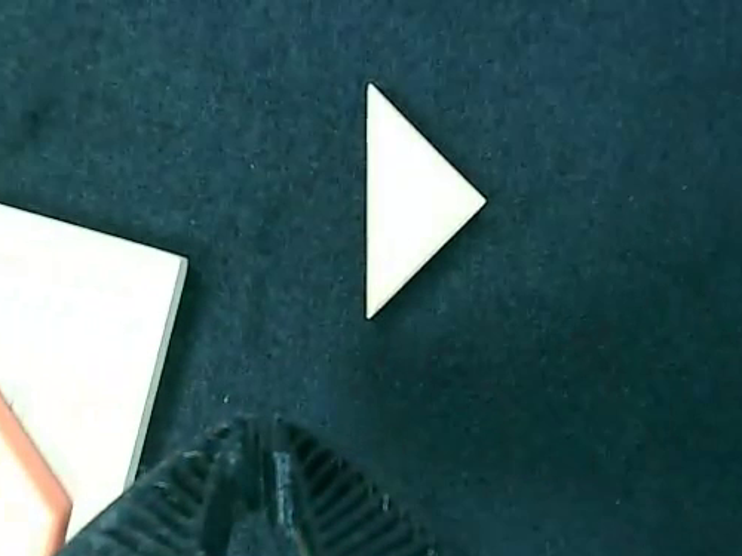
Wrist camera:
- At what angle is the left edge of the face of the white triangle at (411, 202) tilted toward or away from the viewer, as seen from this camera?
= 8 degrees toward the viewer
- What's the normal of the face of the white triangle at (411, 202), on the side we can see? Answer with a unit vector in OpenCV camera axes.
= (0.07, 0.02, -1.00)
